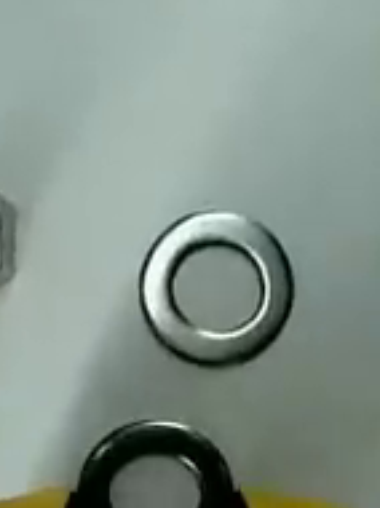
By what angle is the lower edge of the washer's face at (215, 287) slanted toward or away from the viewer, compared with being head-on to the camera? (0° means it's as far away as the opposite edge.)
7° toward
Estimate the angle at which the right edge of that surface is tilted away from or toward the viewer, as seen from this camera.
6° away
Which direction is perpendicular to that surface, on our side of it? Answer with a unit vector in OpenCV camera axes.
(0.06, -0.18, -0.98)
